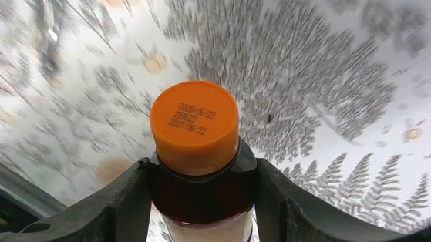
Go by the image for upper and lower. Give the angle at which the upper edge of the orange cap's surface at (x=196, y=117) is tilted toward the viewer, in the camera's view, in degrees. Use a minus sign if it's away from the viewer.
-38

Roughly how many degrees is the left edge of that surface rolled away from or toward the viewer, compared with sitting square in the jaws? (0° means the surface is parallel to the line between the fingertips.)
2° away from the viewer

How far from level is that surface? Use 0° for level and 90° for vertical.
69°

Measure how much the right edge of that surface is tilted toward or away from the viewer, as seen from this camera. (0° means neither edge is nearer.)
5° toward the viewer

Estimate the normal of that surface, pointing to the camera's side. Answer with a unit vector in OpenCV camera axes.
(-0.02, -0.61, -0.79)

